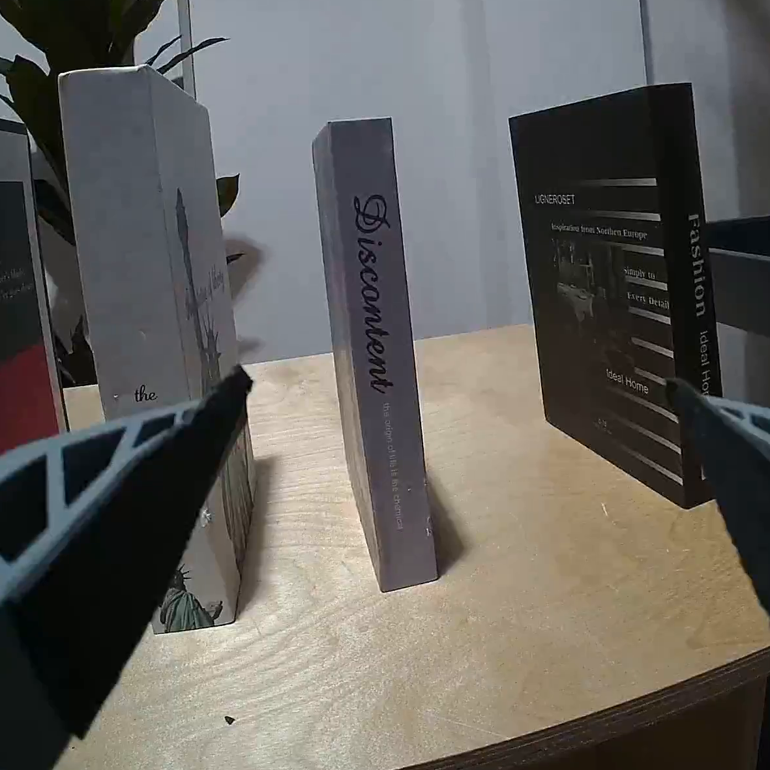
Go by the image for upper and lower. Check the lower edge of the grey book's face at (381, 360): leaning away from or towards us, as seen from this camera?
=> away
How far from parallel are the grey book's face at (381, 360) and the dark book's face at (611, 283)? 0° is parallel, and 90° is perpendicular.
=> 81 degrees
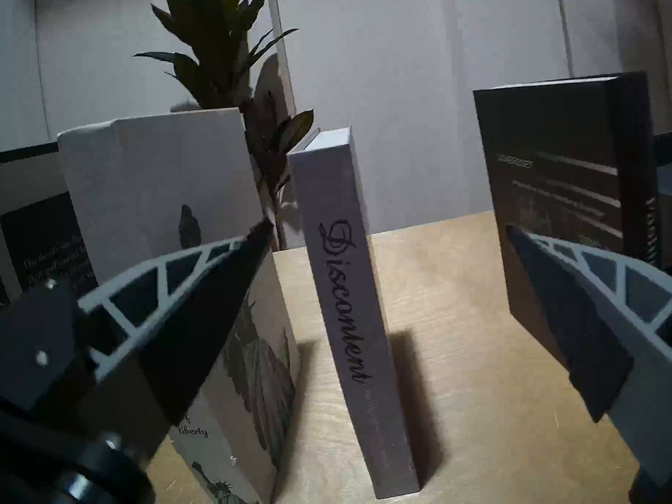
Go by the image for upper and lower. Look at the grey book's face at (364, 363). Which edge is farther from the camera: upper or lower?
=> lower
